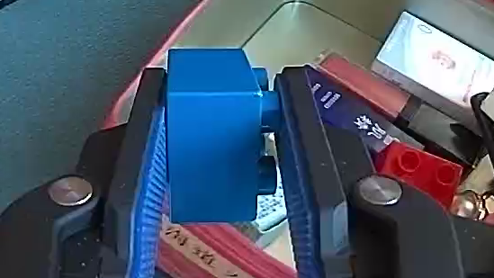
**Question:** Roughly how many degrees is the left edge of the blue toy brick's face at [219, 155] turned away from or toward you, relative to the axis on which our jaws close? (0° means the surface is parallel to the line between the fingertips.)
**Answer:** 1 degree away.

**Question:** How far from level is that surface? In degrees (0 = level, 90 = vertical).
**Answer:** 50 degrees.

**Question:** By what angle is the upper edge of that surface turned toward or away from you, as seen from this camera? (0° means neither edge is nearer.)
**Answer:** 22 degrees toward.

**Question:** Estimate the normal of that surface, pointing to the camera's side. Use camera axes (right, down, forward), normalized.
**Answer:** (0.04, 0.35, -0.94)

